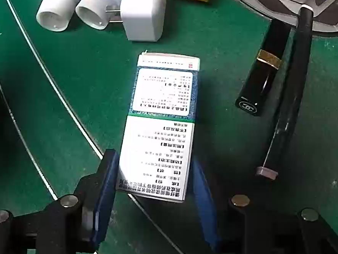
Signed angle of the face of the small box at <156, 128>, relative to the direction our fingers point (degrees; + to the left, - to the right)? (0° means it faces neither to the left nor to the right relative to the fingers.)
10
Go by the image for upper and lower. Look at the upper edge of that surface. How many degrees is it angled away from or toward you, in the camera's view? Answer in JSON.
{"direction": "away", "degrees": 14}
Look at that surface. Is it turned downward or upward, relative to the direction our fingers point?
up
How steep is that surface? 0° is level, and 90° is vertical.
2 degrees
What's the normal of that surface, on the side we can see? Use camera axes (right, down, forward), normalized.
[-0.07, -0.25, -0.97]
